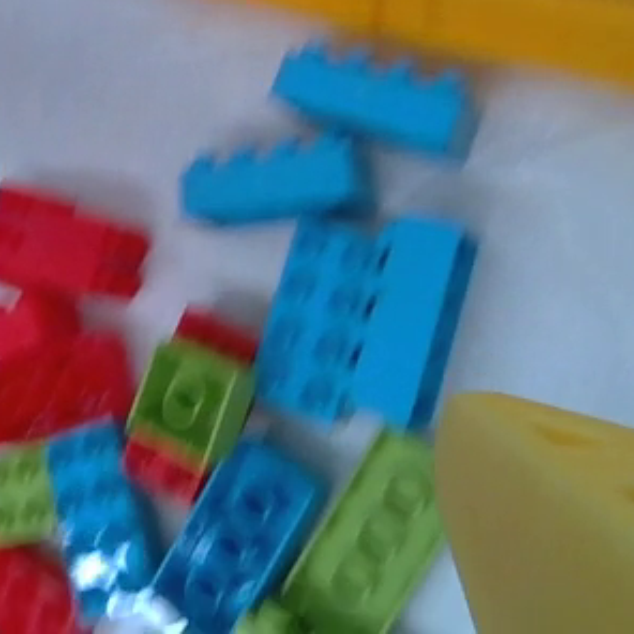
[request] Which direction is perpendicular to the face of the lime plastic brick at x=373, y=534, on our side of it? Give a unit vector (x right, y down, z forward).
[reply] x=-0.28, y=-0.09, z=-0.96
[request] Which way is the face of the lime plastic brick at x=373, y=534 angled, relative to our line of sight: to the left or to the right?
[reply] Left
